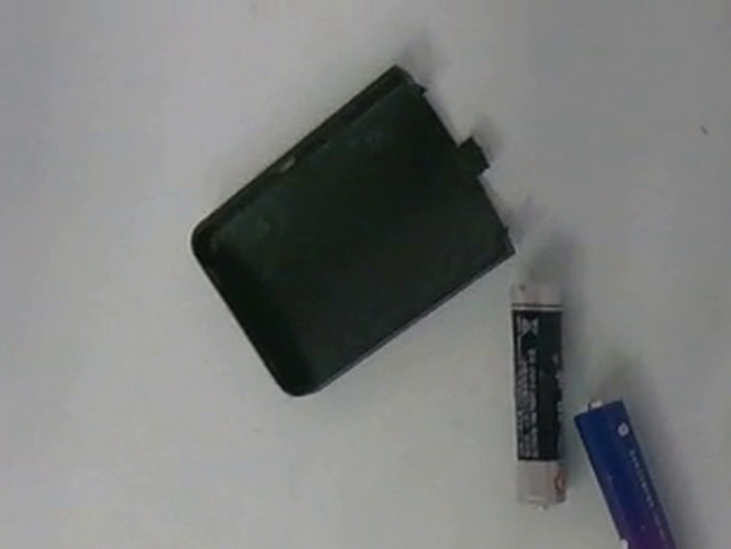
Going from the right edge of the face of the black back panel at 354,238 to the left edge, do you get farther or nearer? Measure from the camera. Farther.
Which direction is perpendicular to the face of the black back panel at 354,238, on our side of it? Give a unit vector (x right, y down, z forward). (-0.45, -0.01, -0.89)
